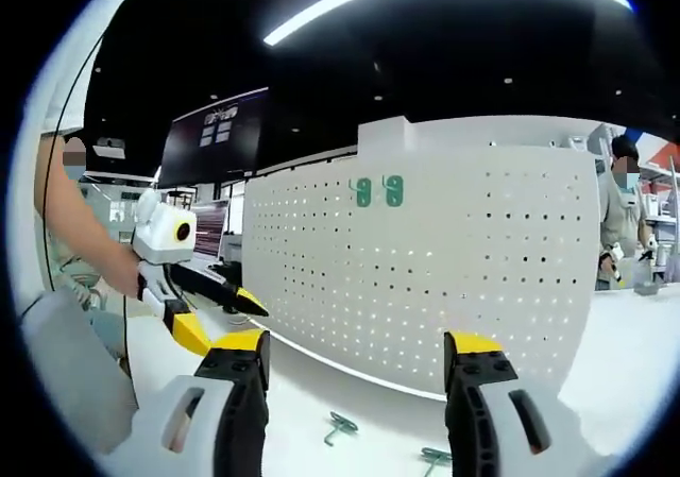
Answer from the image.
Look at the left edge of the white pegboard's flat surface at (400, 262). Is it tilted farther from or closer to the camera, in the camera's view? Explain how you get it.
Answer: Normal (right, down, forward): [-0.60, 0.01, -0.80]
Result: farther
